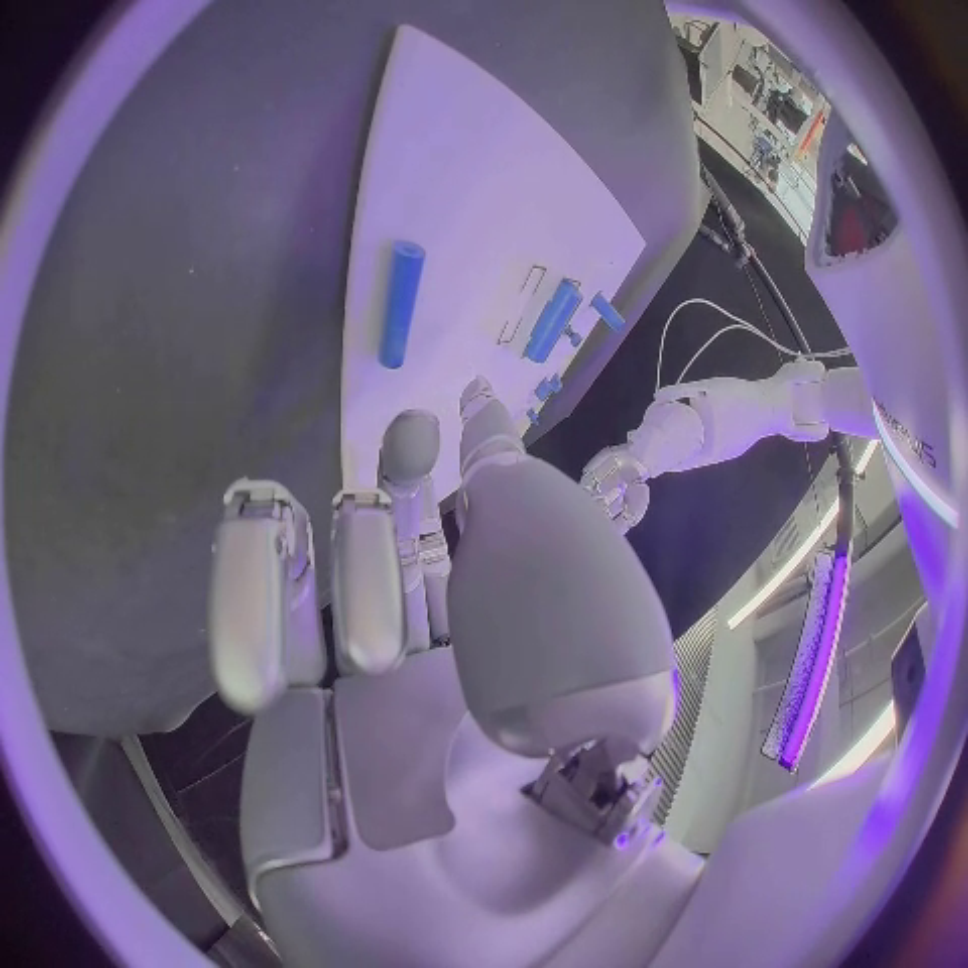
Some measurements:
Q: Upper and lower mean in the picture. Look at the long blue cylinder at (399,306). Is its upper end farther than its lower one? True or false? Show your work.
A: Ends: upper (411,243); lower (390,368)
Axis, lower to upper (right, down, forward): (0.36, -0.54, -0.76)
Result: False.
